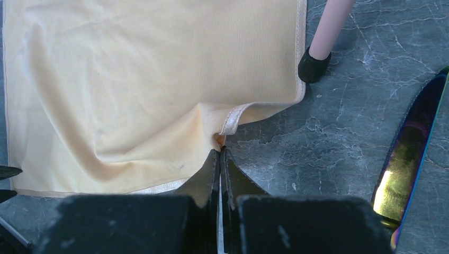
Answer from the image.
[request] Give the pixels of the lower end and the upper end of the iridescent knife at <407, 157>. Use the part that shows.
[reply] <376, 240> and <441, 66>
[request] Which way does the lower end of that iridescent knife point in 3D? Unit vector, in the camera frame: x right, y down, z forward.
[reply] (-0.26, 0.96, 0.10)
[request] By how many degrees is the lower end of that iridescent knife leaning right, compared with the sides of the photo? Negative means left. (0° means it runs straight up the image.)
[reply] -20
